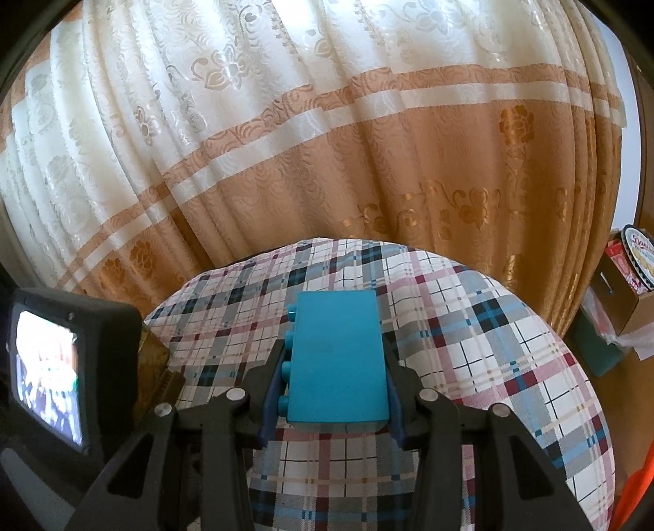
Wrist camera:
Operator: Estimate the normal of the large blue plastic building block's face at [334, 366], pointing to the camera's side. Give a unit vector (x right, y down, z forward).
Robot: [-0.06, -0.70, -0.71]
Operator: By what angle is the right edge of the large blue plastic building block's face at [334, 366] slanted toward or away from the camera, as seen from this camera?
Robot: 2 degrees toward
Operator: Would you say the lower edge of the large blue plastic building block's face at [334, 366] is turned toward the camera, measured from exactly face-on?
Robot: yes
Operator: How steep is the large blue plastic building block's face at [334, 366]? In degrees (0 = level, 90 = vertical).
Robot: 21 degrees
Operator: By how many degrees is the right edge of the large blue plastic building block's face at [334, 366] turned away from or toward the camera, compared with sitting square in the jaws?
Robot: 3 degrees toward
